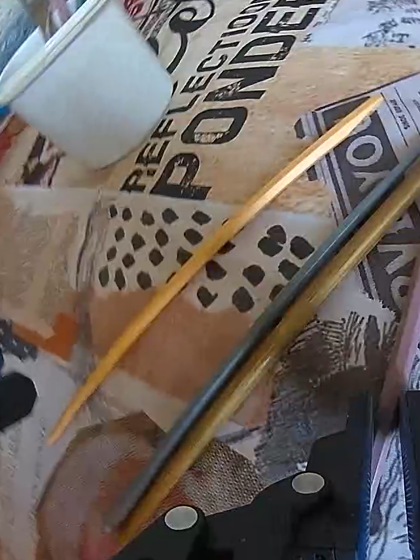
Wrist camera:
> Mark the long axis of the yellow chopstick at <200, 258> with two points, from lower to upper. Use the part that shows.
<48, 443> and <383, 98>
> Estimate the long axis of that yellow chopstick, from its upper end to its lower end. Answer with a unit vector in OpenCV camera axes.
x=-0.70, y=0.69, z=0.20
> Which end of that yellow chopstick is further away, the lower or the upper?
Lower.
